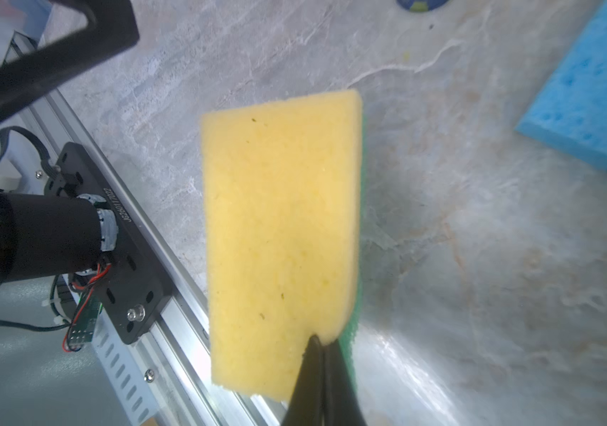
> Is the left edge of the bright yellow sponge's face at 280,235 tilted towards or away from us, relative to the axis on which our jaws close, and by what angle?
23° away from us
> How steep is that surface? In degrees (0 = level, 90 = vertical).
4°
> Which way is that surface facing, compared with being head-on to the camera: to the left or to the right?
To the left
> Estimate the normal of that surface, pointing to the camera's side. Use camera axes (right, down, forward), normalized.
[-0.46, 0.03, -0.89]
